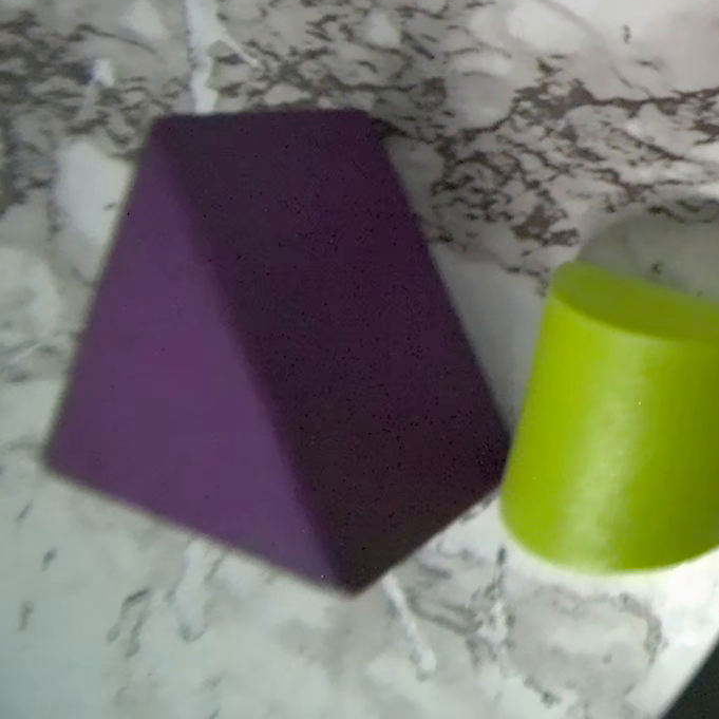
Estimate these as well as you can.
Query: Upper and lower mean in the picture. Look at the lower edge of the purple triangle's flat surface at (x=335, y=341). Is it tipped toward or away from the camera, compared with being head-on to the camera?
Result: Toward the camera
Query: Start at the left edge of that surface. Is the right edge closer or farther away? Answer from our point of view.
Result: Farther away
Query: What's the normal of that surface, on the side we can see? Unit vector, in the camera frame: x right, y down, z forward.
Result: x=0.57, y=-0.34, z=-0.75
